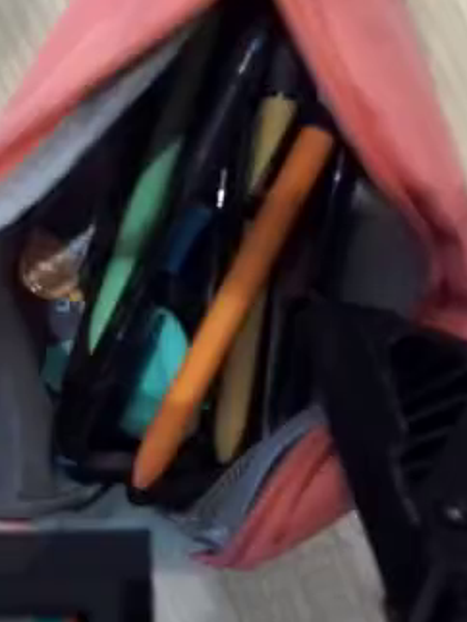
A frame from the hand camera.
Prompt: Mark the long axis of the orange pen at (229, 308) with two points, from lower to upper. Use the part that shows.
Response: (138, 487) and (320, 128)

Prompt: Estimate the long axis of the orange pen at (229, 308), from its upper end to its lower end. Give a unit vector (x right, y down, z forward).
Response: (-0.45, 0.89, -0.02)

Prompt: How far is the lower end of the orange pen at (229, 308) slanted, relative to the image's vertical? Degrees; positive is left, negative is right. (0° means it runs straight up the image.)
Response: 27

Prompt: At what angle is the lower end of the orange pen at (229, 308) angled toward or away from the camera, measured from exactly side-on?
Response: Toward the camera by 1°.

